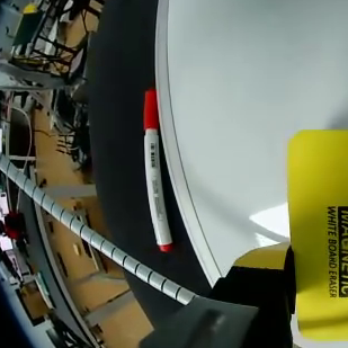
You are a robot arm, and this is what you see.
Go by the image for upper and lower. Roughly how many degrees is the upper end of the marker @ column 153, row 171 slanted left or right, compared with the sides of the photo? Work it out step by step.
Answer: Ends: upper column 153, row 89; lower column 166, row 251
Result: 5° left.
